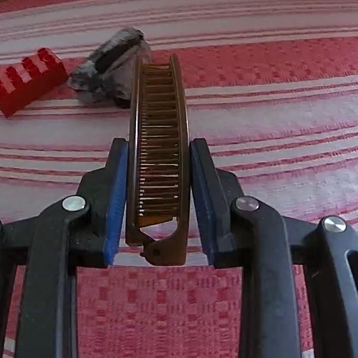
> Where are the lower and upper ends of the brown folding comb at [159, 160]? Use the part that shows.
[156, 266] and [161, 54]
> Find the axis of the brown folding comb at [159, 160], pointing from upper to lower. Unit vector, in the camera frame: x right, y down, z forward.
(0.01, 0.93, -0.36)
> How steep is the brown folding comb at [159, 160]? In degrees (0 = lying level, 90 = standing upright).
7 deg
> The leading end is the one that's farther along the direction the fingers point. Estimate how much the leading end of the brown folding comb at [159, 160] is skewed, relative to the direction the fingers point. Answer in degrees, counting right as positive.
2
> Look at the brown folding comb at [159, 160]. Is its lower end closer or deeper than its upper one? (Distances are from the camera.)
Closer
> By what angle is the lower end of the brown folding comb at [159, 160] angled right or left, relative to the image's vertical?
Left by 1 deg
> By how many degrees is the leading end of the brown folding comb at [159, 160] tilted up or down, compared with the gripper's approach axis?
Up by 33 deg
